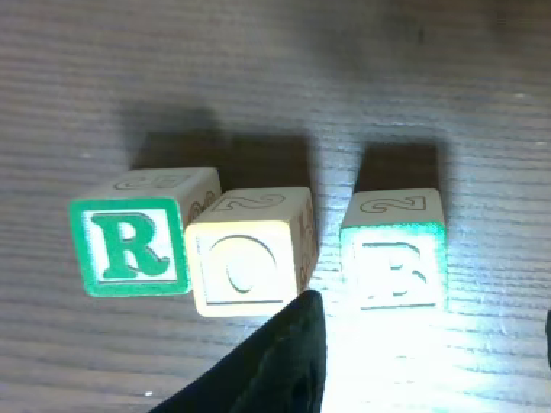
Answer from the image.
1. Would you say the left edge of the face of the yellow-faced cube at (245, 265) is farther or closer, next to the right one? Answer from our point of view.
Farther.
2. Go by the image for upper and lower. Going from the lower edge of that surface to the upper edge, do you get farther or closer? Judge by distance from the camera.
Closer.
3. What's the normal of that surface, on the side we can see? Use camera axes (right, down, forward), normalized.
x=-0.23, y=0.34, z=-0.91
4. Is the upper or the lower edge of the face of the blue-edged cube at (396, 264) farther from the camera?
Lower.
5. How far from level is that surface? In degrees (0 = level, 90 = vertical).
2 degrees.
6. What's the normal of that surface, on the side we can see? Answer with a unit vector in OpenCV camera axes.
x=-0.24, y=0.32, z=-0.92
